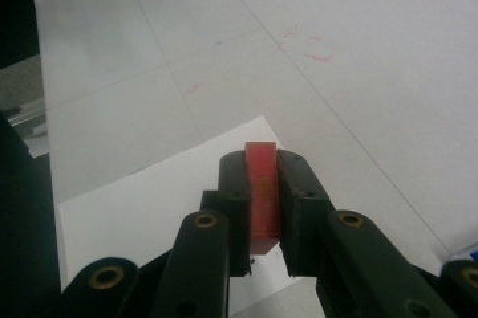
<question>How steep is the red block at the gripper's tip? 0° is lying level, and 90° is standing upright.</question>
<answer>2°</answer>
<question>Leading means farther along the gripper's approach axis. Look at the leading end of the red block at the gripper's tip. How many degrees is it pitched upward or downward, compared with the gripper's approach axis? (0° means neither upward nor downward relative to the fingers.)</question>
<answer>Upward by 40°</answer>
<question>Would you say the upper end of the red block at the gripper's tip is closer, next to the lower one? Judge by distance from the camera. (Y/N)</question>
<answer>N</answer>
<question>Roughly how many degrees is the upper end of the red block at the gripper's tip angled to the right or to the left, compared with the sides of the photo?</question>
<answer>To the left by 3°</answer>
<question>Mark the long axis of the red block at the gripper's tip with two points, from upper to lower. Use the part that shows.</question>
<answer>[260, 141] and [267, 253]</answer>
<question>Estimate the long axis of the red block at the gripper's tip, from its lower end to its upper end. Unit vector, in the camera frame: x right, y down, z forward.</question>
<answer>x=-0.01, y=-0.85, z=0.53</answer>
